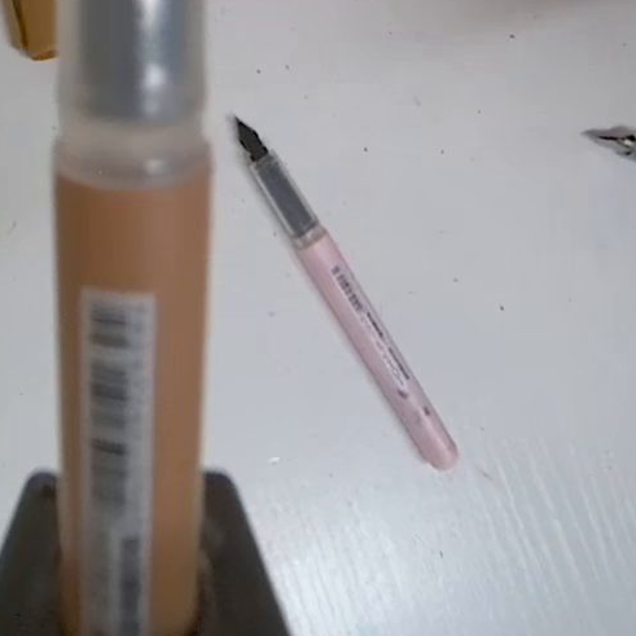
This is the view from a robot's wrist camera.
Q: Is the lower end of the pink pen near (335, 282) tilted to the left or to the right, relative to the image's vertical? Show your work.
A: Ends: lower (449, 468); upper (236, 120)
Result: right
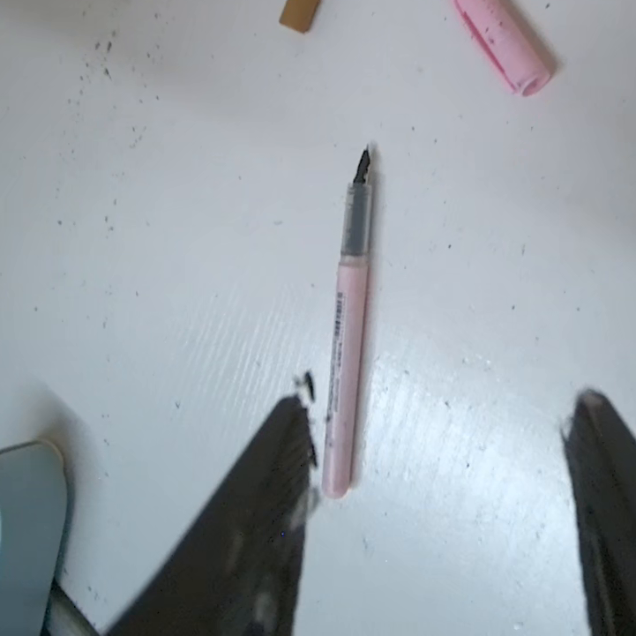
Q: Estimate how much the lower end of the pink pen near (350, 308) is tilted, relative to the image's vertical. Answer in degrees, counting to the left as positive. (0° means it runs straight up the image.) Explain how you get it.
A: Ends: lower (335, 498); upper (363, 148)
Result: 5
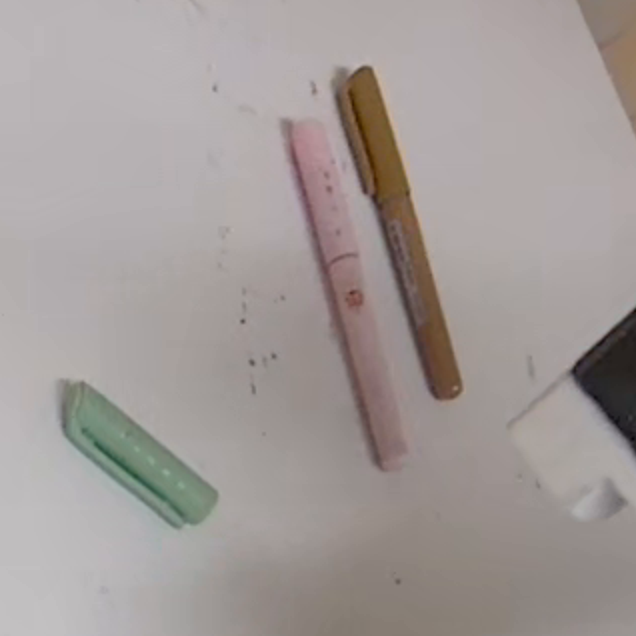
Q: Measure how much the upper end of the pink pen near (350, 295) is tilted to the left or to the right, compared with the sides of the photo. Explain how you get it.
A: Ends: upper (305, 115); lower (394, 469)
Result: left by 14°
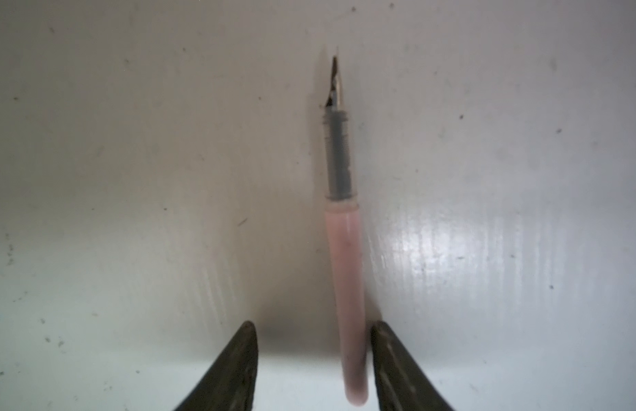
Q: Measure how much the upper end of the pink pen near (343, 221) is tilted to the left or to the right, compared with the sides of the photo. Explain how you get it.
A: Ends: upper (331, 56); lower (356, 405)
Result: left by 4°
